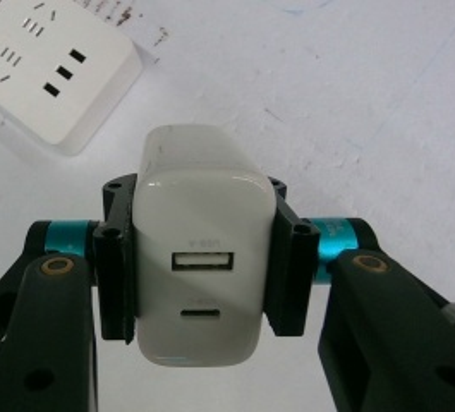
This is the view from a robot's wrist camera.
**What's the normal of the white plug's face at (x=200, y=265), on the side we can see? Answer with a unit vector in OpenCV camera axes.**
[0.18, 0.32, -0.93]

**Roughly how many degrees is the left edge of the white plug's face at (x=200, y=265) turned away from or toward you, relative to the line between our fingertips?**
1° away.

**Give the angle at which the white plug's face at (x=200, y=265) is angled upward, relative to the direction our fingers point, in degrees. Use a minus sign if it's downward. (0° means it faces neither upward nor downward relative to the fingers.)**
-1

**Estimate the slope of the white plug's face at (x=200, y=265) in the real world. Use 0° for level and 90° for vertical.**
27°.

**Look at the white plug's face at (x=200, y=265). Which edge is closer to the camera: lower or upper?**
Upper.

